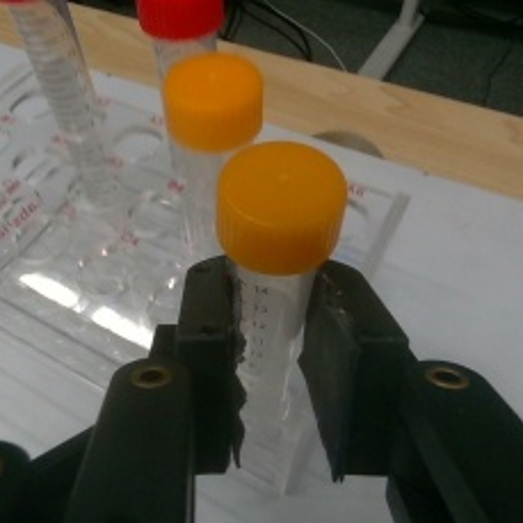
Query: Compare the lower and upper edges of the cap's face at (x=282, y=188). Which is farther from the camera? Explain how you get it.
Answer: Normal (right, down, forward): [0.04, -0.60, -0.80]
Result: Upper
